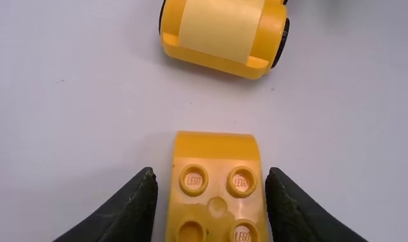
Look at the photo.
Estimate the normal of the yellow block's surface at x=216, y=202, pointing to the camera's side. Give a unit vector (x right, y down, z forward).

(0.04, -0.36, -0.93)

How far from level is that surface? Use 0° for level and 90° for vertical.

3 deg

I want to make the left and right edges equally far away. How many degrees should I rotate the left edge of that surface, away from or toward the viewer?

Turn it away from the viewer by 5 deg

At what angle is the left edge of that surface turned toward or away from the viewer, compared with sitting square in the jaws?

Toward the viewer by 4 deg

